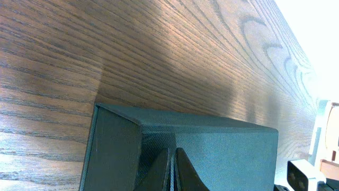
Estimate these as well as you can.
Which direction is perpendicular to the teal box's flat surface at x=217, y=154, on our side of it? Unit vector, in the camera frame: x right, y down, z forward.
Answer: (0.62, 0.06, -0.79)
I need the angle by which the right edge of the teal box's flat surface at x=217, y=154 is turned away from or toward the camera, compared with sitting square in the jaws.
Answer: Away by 38°.
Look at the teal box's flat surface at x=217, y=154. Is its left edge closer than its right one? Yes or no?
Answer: Yes.
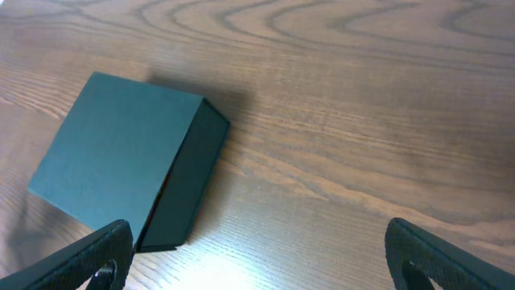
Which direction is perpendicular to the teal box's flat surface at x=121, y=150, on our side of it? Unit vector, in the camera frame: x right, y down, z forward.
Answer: (-0.29, -0.31, -0.90)
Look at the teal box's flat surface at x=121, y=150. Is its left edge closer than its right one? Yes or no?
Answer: No.
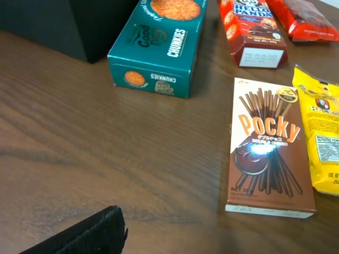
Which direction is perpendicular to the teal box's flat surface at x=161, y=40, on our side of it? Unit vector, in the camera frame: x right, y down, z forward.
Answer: (-0.03, -0.58, -0.81)
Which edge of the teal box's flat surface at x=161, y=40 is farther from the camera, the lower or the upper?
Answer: Upper.
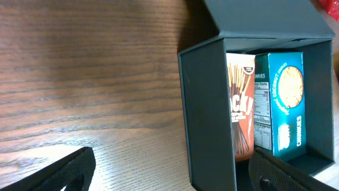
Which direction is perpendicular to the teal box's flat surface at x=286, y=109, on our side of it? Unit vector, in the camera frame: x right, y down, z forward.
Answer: (0.39, 0.03, -0.92)
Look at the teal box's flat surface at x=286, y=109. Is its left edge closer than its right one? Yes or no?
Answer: Yes.
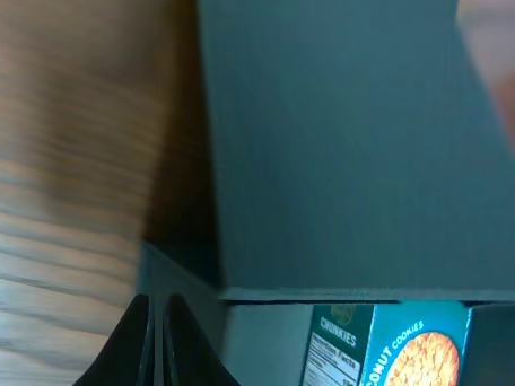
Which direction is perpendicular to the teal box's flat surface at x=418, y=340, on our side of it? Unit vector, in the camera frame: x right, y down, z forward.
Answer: (0.52, 0.10, -0.85)
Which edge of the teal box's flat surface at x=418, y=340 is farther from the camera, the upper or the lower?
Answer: Lower.
